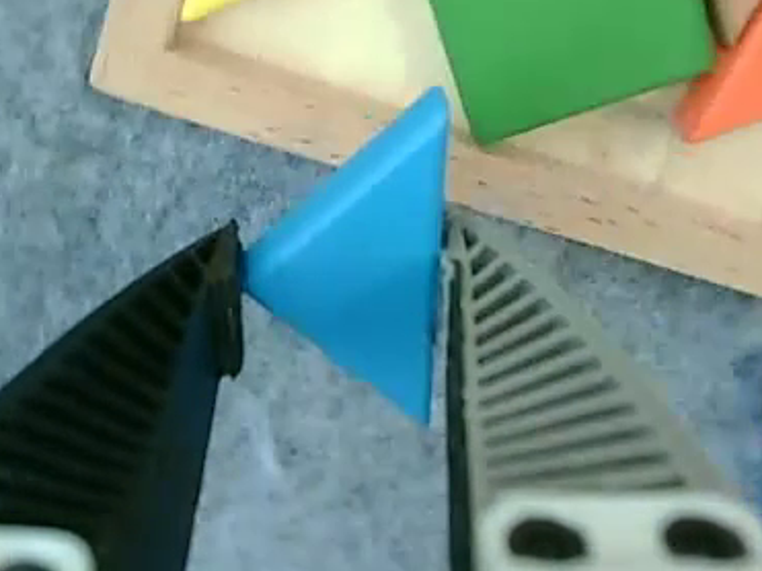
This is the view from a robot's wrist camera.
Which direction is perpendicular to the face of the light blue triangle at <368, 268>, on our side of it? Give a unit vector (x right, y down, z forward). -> [0.05, 0.63, -0.78]
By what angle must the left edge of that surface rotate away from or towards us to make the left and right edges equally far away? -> turn it away from us by 3 deg
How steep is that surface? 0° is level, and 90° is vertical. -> 4 deg
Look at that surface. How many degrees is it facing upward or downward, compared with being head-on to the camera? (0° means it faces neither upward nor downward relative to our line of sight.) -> down by 38 deg
